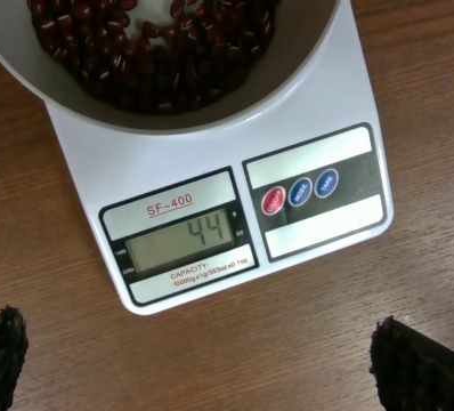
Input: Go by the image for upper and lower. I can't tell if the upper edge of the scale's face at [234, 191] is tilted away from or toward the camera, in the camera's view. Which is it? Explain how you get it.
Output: Normal (right, down, forward): [0.18, 0.20, -0.96]
Result: toward the camera
